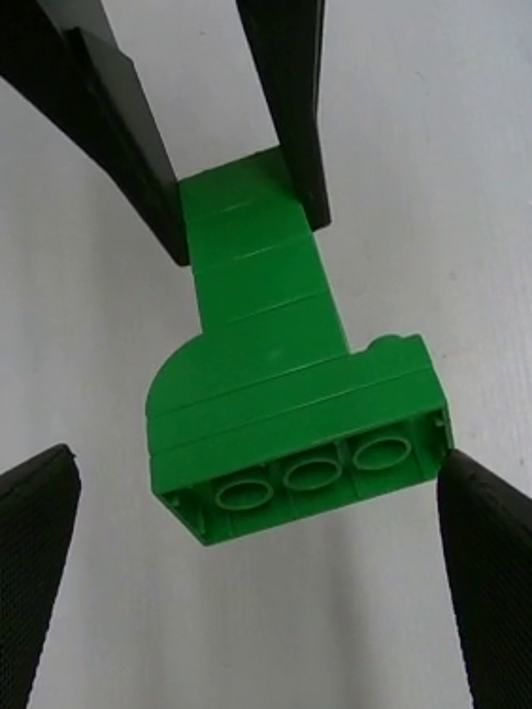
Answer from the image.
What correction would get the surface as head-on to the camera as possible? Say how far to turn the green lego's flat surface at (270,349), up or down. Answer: turn it 37° down
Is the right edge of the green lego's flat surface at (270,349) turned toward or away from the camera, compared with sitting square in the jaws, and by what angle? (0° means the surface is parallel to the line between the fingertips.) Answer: 16° toward the camera
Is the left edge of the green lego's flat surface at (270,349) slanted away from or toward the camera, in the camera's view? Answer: away from the camera
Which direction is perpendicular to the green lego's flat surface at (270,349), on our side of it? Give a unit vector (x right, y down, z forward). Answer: (-0.29, -0.57, -0.77)
